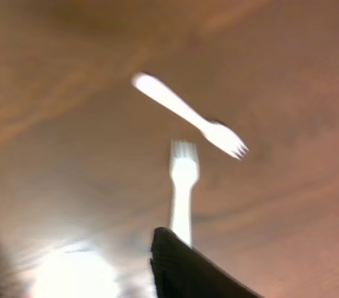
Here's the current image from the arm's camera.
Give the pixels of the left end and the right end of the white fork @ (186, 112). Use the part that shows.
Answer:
(134, 74) and (244, 154)
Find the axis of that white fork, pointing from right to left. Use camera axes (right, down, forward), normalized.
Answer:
(-0.76, -0.59, -0.25)
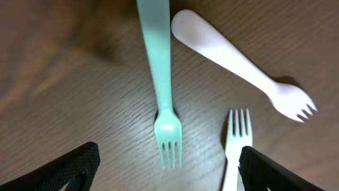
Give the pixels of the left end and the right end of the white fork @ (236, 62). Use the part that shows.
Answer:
(174, 17) and (310, 116)
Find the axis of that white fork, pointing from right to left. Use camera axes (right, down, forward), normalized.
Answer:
(-0.83, -0.48, -0.27)
